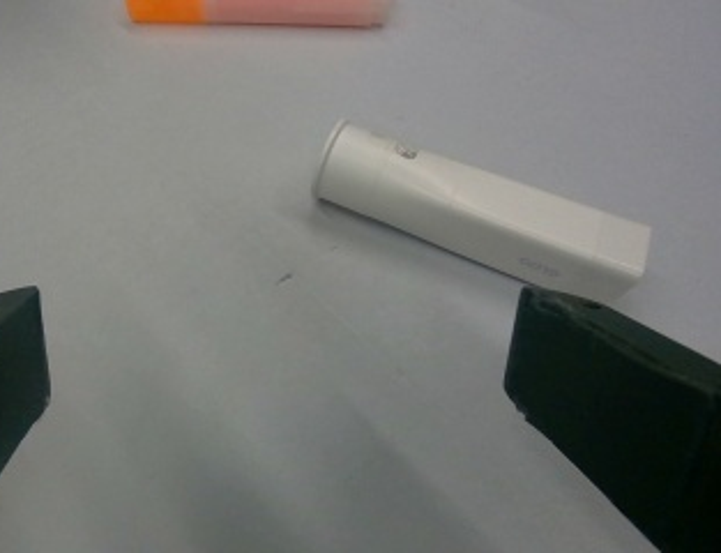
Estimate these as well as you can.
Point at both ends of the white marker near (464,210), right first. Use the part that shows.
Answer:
(638,278) and (322,155)
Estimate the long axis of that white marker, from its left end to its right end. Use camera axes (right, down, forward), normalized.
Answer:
(0.91, 0.42, -0.04)
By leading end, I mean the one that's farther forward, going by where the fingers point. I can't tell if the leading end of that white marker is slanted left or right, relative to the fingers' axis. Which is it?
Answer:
Left.
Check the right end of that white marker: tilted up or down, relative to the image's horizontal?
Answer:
Down.
